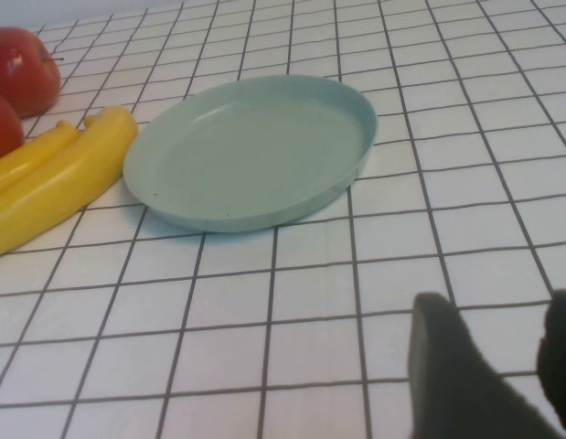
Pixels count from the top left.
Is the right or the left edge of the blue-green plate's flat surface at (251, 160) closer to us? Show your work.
Normal (right, down, forward): (-0.18, -0.75, -0.63)
Result: The right edge.
